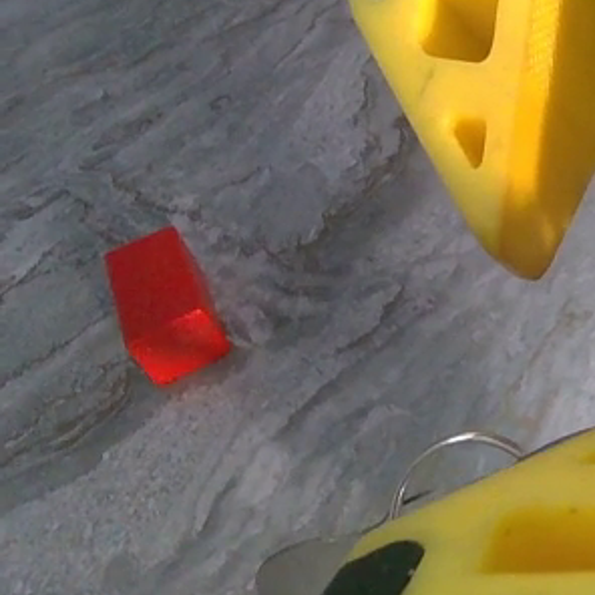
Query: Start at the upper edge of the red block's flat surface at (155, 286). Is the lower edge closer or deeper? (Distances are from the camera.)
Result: Closer
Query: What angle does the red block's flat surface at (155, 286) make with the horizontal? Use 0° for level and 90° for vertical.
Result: 1°
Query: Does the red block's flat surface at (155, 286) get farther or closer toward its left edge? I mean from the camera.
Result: Farther
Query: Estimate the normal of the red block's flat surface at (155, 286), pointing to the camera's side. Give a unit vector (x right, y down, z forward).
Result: [-0.34, -0.63, -0.70]
